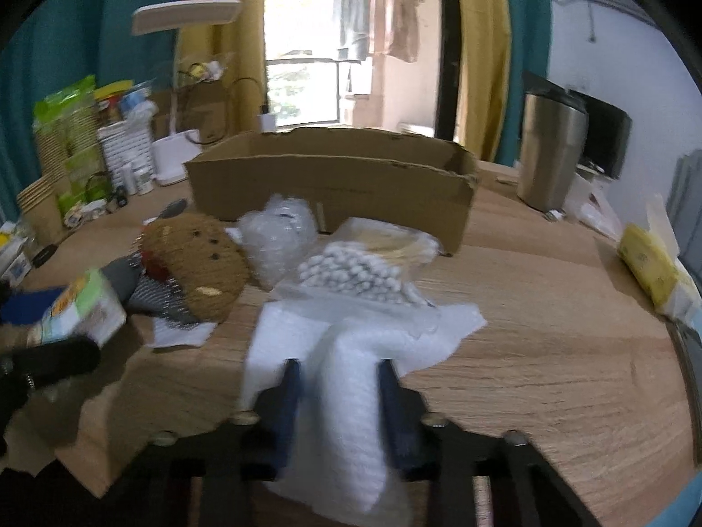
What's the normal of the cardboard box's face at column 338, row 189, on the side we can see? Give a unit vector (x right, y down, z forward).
x=-0.29, y=0.68, z=-0.68
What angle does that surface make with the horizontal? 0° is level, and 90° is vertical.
82°
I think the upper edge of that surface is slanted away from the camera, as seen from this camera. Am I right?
no
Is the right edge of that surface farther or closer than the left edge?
closer
